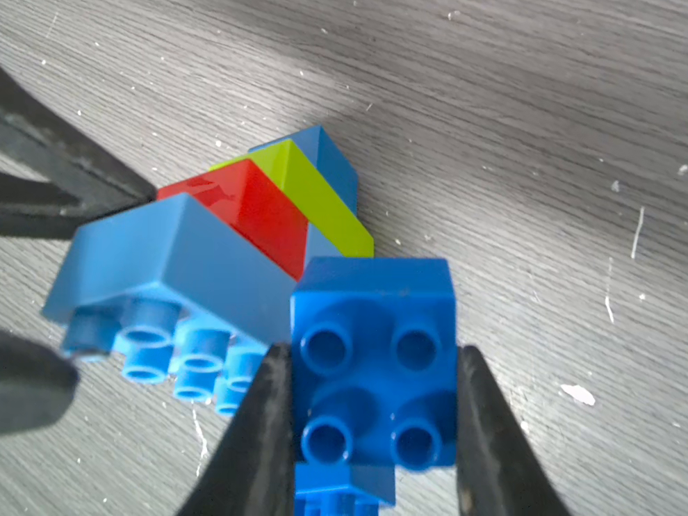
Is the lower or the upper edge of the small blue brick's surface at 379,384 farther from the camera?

lower

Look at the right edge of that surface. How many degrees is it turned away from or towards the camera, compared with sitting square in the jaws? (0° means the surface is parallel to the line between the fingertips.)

3° towards

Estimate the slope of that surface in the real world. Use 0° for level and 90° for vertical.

14°

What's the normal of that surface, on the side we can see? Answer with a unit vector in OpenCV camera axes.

(-0.17, 0.21, -0.96)

